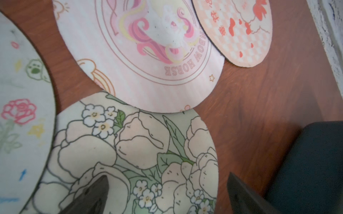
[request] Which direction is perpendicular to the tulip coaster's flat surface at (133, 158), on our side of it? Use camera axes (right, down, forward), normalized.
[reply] (0.43, -0.07, -0.90)
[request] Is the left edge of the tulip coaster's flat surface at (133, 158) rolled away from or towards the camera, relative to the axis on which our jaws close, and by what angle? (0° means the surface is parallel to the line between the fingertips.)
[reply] towards the camera by 24°
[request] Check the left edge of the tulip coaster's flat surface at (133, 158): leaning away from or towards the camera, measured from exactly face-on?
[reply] towards the camera
